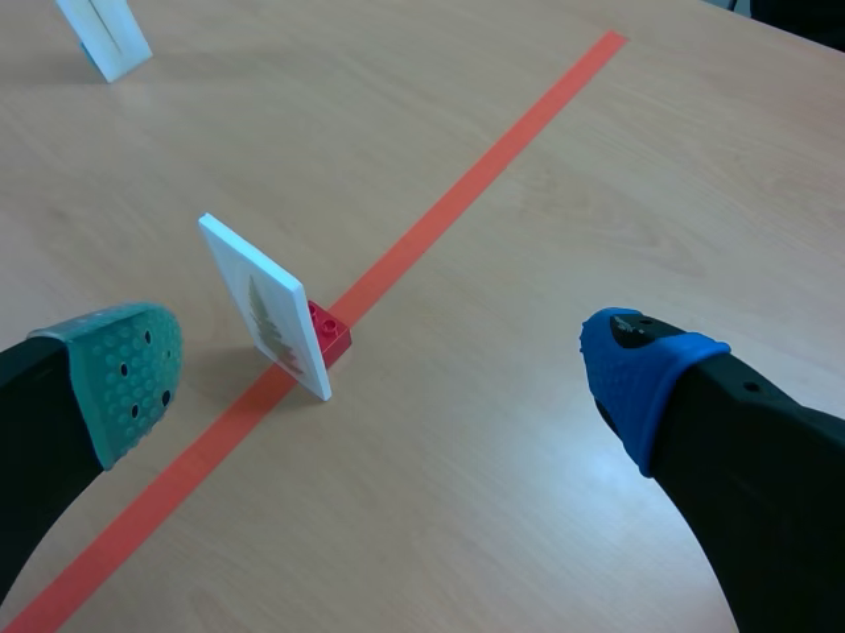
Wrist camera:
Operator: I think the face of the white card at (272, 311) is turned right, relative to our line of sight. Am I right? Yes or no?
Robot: No
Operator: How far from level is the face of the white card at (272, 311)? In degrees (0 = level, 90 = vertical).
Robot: 84°
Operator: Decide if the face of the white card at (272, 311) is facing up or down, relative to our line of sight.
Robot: Down
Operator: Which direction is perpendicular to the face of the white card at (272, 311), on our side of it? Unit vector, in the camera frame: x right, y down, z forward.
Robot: (-0.60, 0.66, -0.45)
